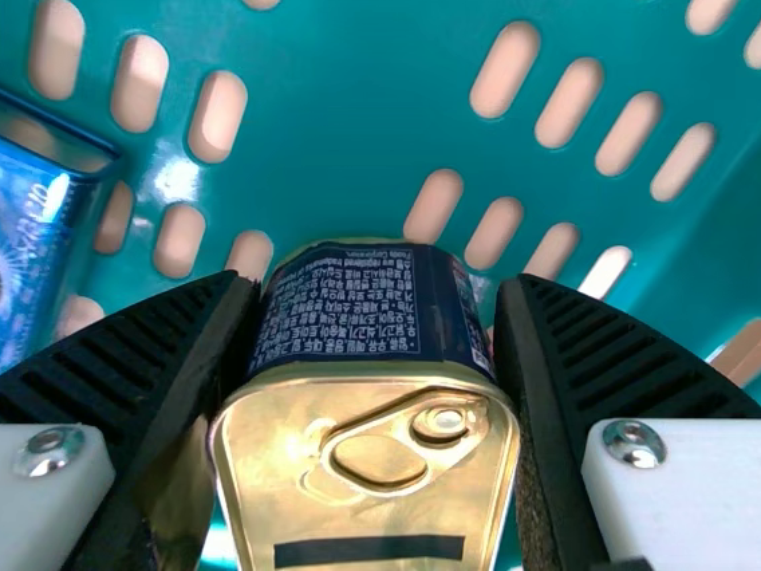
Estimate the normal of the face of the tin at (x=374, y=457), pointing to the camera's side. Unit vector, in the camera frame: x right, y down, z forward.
x=0.02, y=0.47, z=-0.88

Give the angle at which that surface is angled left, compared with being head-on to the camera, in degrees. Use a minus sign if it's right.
-1

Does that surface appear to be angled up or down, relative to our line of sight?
down

